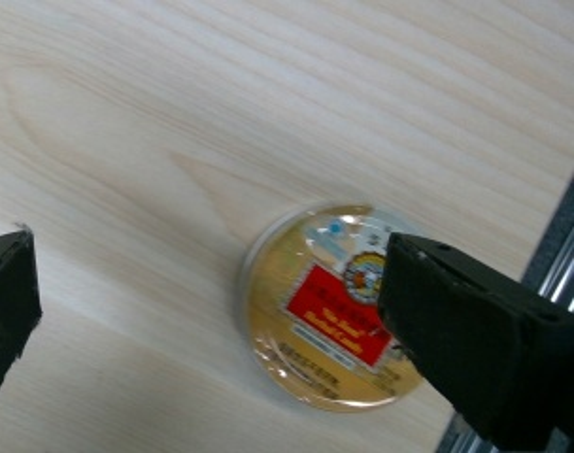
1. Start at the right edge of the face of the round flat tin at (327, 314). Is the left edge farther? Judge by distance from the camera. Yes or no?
No.
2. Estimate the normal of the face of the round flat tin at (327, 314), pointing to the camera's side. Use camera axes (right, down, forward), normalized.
[0.30, 0.01, -0.95]
